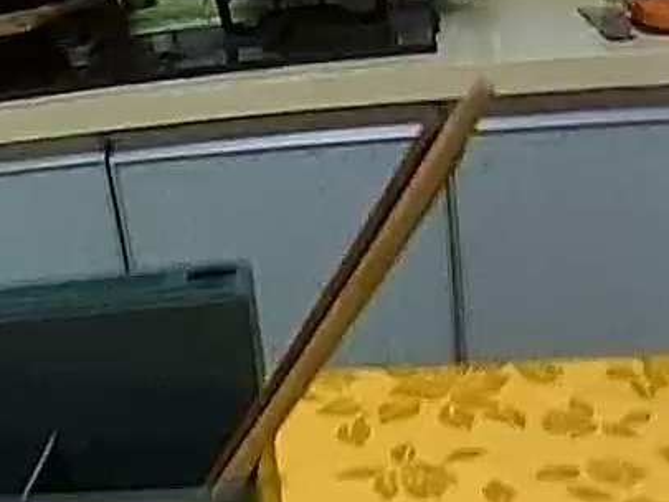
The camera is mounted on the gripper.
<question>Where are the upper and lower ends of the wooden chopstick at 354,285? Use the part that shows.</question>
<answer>483,79 and 217,487</answer>
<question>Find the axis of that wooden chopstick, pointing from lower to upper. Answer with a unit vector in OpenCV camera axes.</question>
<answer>(0.48, -0.76, -0.44)</answer>
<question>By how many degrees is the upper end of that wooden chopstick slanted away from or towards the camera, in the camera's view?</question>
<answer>Towards by 29°</answer>
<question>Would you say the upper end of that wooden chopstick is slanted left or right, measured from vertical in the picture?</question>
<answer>Right</answer>
